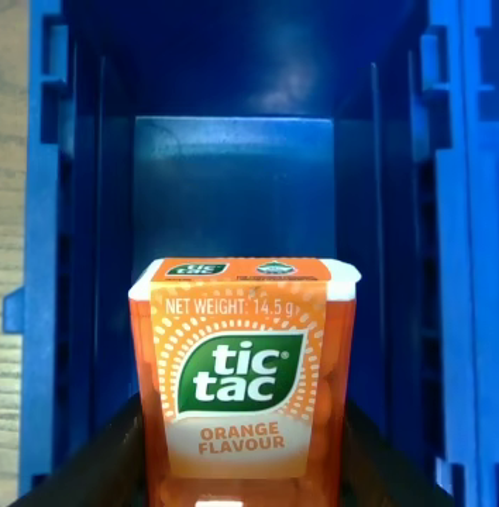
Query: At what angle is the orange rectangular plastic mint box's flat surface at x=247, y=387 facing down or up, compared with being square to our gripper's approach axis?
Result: 13 deg up
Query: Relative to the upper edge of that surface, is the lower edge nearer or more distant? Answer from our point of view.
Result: more distant
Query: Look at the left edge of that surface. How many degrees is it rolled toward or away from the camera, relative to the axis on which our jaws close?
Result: 4 deg toward
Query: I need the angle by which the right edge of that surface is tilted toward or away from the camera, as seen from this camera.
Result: 2 deg away
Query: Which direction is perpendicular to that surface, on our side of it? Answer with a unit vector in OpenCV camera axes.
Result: [0.03, 0.23, -0.97]
